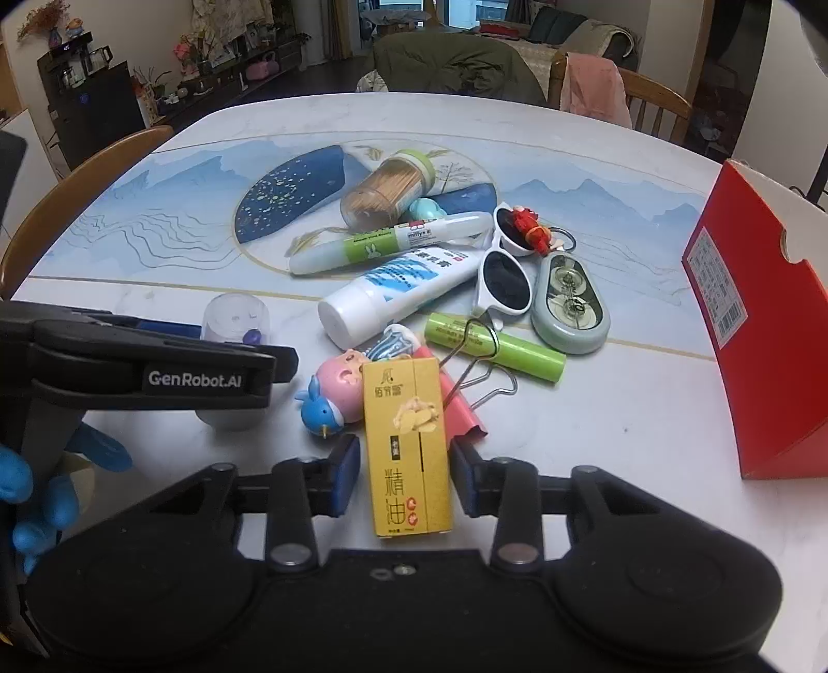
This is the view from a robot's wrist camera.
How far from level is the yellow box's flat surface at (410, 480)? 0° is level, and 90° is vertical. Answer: 21 degrees
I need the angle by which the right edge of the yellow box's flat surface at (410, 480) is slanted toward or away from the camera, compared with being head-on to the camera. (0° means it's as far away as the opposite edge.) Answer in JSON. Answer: {"direction": "away", "degrees": 1}
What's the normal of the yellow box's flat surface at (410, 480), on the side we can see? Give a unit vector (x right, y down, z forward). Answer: (0.02, -0.29, -0.96)
